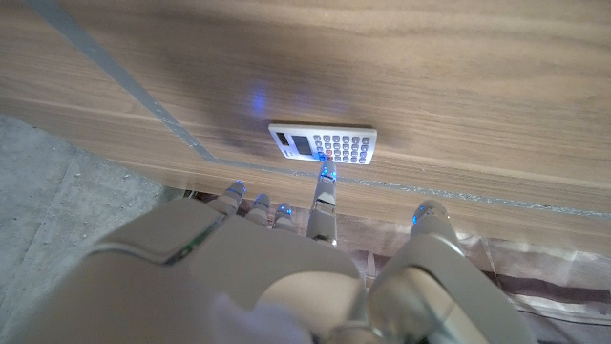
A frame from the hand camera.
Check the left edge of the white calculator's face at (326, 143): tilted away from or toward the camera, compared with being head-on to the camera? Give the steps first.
Normal (right, down, forward): x=-0.15, y=0.93, z=-0.32
Result: away
